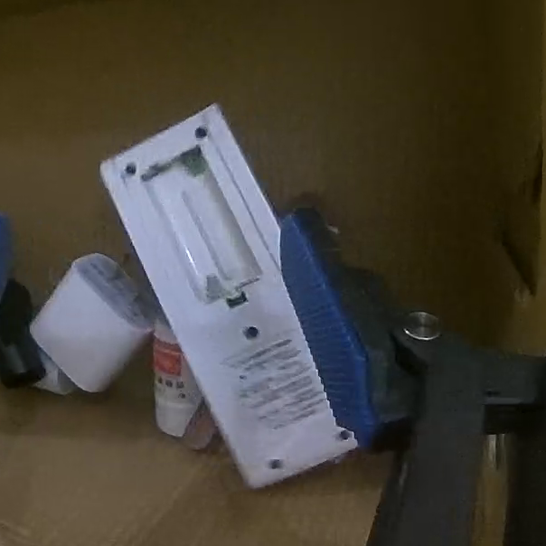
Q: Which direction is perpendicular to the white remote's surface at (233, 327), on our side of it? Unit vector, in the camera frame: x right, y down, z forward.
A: x=-0.07, y=0.06, z=-1.00
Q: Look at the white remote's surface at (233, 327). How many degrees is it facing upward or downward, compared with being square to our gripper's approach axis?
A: upward by 32°
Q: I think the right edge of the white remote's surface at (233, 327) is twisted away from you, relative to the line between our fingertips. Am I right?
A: no
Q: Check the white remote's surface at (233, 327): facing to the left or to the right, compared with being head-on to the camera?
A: to the left
